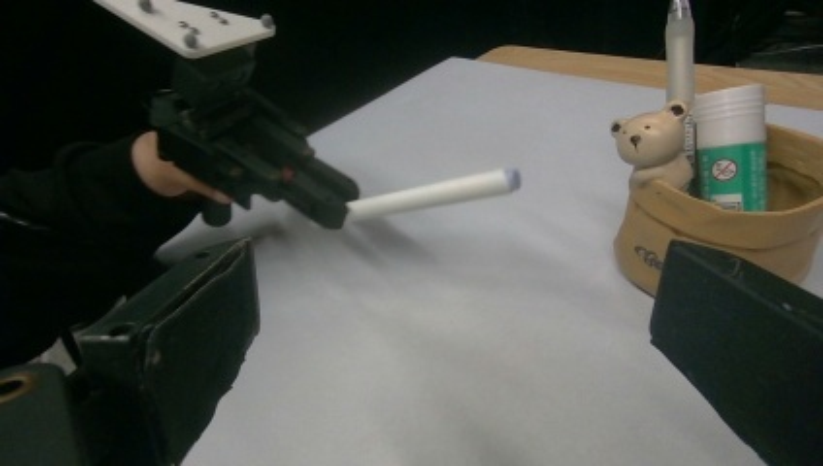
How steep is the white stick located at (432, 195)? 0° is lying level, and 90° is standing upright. 16°.
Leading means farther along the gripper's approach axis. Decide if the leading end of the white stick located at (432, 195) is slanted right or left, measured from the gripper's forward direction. Left.
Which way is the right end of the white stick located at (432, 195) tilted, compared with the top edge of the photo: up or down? Up.
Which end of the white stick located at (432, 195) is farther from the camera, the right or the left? Left.
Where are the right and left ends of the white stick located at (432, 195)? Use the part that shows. (520, 178) and (346, 212)
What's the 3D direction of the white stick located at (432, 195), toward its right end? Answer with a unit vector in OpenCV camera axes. [0.74, -0.10, -0.66]
